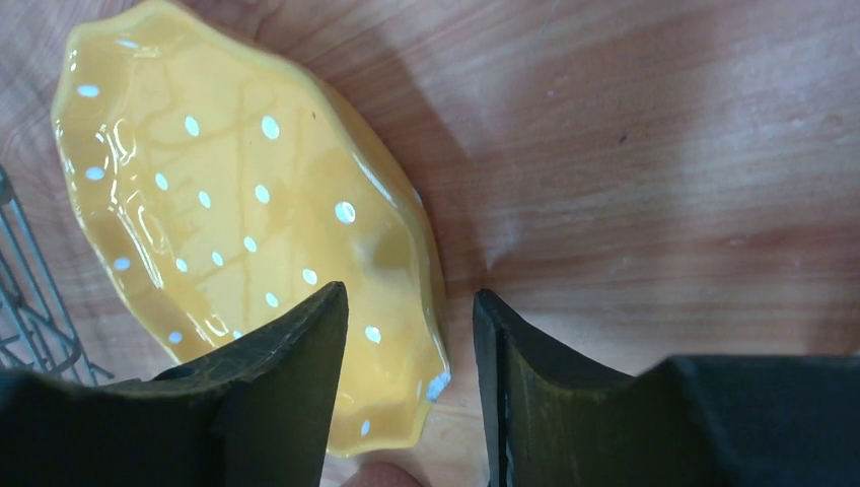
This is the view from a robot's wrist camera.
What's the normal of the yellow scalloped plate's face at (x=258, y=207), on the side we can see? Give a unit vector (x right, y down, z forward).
(-0.43, 0.47, -0.77)
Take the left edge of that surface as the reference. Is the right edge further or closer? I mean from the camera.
Closer.
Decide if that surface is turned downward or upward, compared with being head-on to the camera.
Down.
